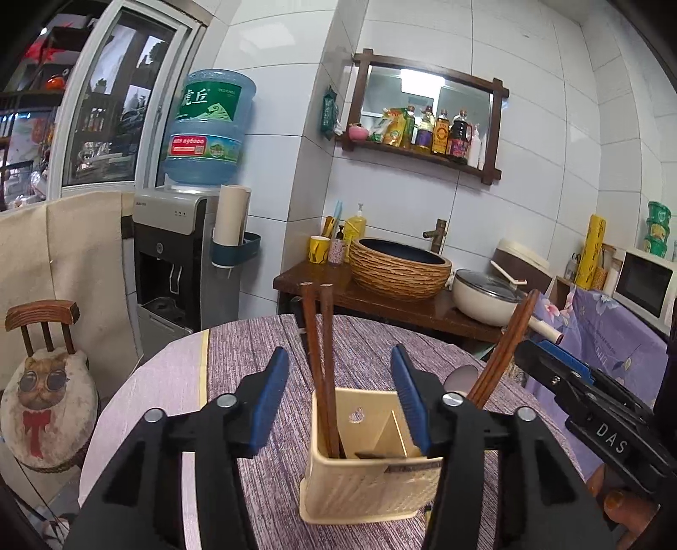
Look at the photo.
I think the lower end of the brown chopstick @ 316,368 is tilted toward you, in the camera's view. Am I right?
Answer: No.
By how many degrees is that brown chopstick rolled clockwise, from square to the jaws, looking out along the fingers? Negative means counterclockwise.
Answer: -5
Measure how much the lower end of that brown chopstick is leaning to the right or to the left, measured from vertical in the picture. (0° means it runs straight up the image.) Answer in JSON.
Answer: {"direction": "right", "degrees": 7}
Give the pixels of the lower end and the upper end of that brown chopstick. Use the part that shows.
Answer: 328,452 and 306,282
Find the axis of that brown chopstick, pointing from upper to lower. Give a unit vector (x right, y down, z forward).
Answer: [0.08, 0.99, 0.10]
